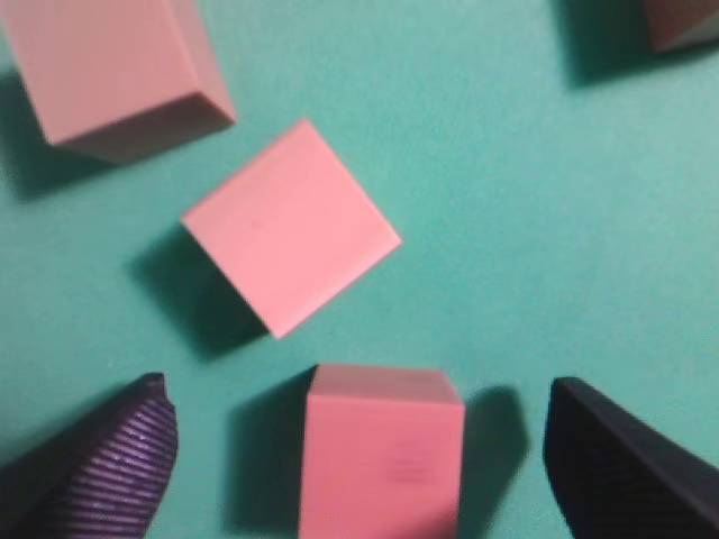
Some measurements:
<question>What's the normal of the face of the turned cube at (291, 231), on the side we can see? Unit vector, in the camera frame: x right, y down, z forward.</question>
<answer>x=-0.03, y=0.08, z=-1.00</answer>
